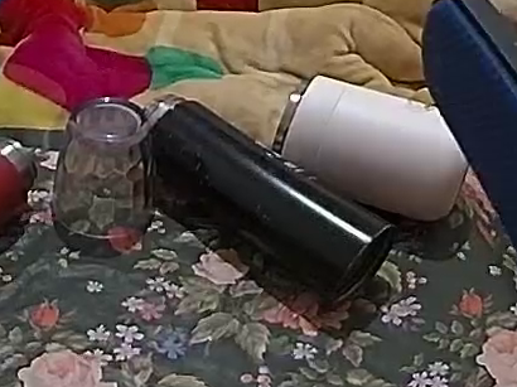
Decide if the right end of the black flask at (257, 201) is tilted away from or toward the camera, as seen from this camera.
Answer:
toward
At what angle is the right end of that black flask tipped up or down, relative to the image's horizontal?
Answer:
33 degrees down
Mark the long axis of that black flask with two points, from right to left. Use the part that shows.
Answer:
(374, 275) and (141, 121)
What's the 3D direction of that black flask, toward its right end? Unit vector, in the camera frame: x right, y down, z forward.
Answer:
[0.74, 0.52, -0.44]
